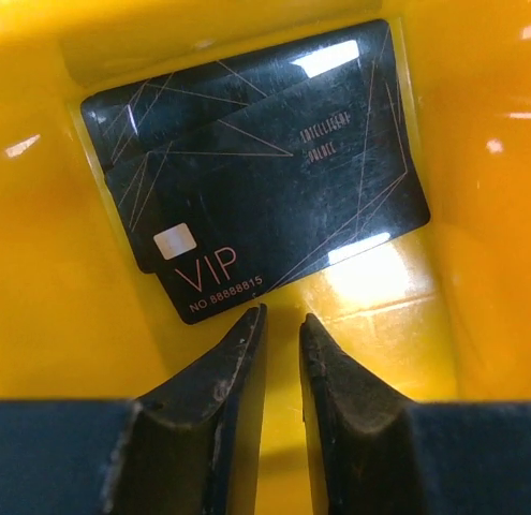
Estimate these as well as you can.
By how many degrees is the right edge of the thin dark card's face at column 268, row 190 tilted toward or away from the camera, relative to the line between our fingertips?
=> 5 degrees away
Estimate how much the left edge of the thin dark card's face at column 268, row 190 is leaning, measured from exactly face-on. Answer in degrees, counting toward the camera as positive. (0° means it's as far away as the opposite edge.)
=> 3
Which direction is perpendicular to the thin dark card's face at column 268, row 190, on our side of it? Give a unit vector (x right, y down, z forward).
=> x=0.04, y=0.22, z=-0.97
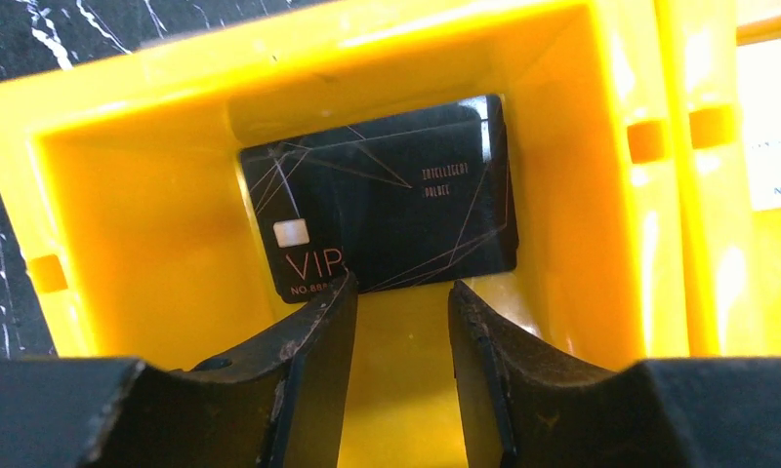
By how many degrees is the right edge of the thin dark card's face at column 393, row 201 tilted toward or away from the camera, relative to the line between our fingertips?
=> 4 degrees toward
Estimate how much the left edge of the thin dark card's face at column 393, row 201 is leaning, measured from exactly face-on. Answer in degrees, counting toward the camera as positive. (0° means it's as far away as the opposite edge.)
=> -5
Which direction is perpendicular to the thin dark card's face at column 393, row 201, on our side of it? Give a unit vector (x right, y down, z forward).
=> x=-0.10, y=0.16, z=-0.98
